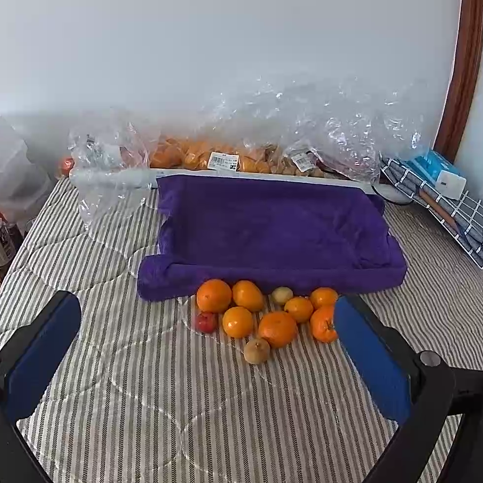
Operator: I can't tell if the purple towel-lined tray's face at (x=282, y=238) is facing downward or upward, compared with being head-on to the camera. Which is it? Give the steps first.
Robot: Normal (right, down, forward): (0.10, -0.72, -0.69)
Result: upward
